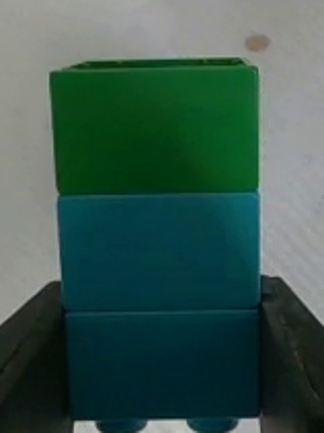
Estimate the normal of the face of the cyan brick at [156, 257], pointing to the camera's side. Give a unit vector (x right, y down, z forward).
x=-0.05, y=0.24, z=-0.97
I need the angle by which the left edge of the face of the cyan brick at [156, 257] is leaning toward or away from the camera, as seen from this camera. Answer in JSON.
{"direction": "away", "degrees": 3}
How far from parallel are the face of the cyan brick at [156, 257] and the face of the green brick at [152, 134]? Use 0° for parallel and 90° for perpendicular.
2 degrees.
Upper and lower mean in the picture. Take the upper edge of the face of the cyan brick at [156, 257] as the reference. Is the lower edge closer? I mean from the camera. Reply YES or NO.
NO
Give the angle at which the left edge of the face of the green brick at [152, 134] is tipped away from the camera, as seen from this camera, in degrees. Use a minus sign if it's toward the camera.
3
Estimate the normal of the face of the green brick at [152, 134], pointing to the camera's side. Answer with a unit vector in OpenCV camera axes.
x=-0.05, y=0.20, z=-0.98
